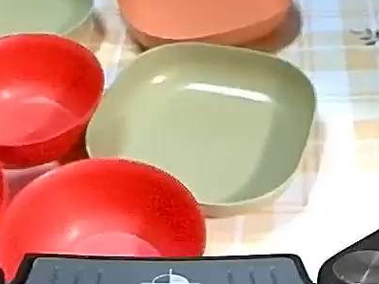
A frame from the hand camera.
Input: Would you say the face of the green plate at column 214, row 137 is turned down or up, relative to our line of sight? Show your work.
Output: Normal (right, down, forward): [-0.04, -0.61, -0.79]
Result: up
